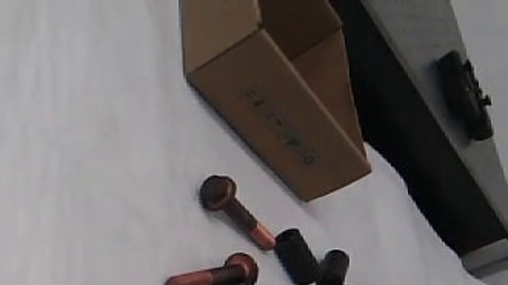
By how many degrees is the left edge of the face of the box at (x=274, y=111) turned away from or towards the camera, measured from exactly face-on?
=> 5° towards
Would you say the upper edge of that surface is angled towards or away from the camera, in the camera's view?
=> towards
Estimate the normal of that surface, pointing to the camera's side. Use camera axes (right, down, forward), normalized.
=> (0.05, 0.66, -0.75)
